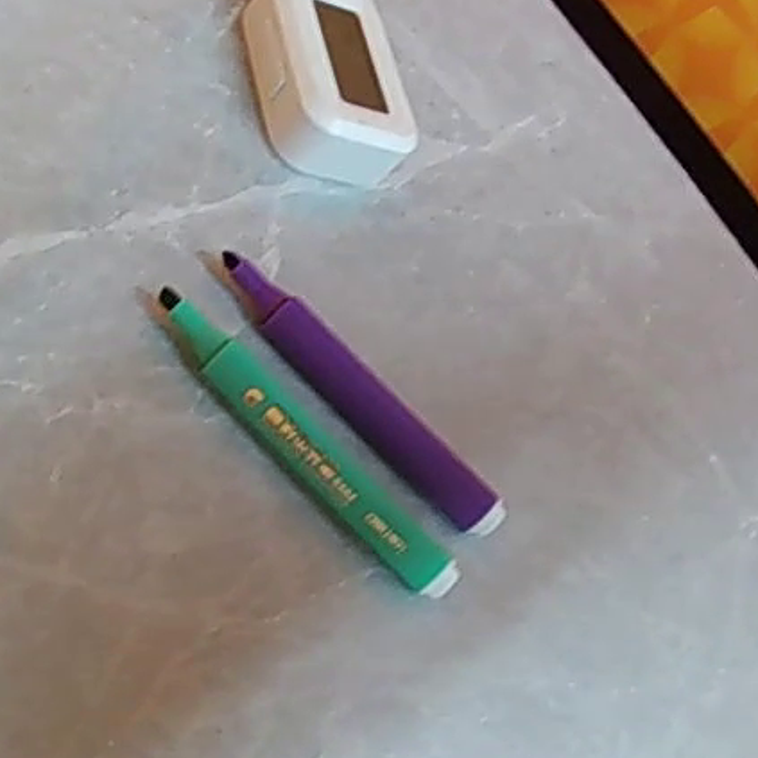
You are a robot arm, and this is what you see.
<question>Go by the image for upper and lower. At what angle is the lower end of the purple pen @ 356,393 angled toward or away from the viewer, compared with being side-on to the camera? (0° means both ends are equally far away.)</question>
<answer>2 degrees toward the viewer</answer>
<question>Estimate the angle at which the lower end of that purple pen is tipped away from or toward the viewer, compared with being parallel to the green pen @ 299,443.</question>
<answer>2 degrees toward the viewer</answer>
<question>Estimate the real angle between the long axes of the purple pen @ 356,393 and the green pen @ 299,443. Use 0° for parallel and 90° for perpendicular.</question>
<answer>2 degrees</answer>
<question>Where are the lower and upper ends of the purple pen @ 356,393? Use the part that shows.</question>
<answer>493,529 and 222,255</answer>
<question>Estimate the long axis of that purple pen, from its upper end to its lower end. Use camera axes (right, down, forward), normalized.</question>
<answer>x=0.71, y=0.70, z=-0.04</answer>
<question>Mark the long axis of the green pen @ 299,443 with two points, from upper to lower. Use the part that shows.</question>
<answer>158,293 and 446,591</answer>
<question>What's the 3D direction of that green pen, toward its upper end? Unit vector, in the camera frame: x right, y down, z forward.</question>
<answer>x=-0.70, y=-0.72, z=0.00</answer>
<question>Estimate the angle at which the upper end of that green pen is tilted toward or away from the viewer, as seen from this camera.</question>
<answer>0 degrees</answer>
